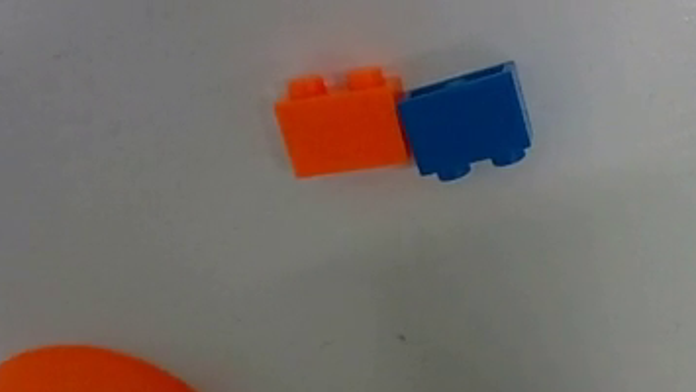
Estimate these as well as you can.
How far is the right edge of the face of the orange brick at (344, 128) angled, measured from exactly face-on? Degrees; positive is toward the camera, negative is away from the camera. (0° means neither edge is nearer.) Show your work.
Normal (right, down, forward): x=-0.22, y=0.32, z=-0.92
Result: 13
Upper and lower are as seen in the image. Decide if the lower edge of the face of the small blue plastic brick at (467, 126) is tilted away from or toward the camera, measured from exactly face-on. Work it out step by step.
Normal (right, down, forward): x=-0.21, y=0.33, z=-0.92
Result: away from the camera
